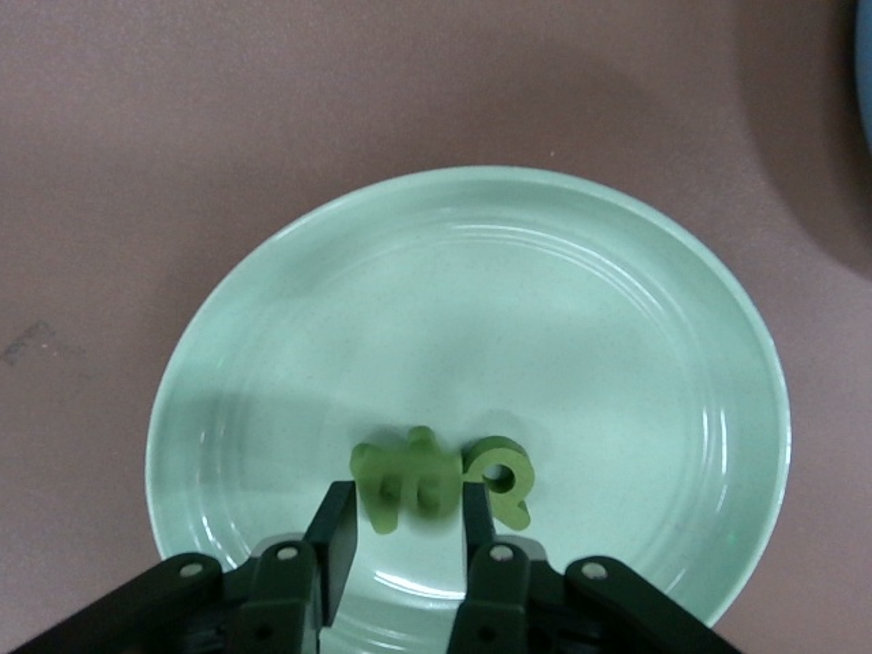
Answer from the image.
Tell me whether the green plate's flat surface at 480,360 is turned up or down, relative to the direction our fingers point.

Down

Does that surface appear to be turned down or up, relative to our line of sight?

Down

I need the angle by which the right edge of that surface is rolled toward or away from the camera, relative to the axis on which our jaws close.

3 degrees away

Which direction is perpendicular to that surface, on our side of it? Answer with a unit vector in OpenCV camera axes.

[0.05, 0.30, -0.95]

